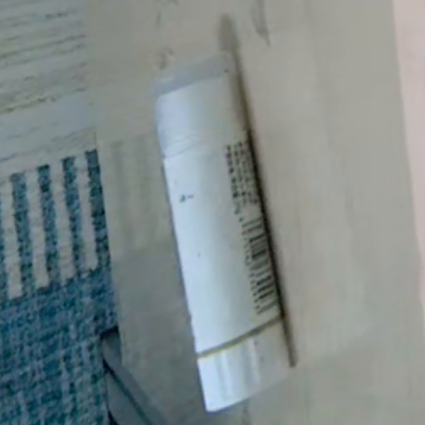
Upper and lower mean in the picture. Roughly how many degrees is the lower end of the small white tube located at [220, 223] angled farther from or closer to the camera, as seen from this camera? 1° farther
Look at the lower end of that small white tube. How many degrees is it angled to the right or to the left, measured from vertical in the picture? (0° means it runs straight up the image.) 11° right
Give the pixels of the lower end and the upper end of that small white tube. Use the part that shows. [254, 393] and [189, 66]
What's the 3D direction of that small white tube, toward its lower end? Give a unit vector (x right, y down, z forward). x=0.29, y=0.96, z=0.01
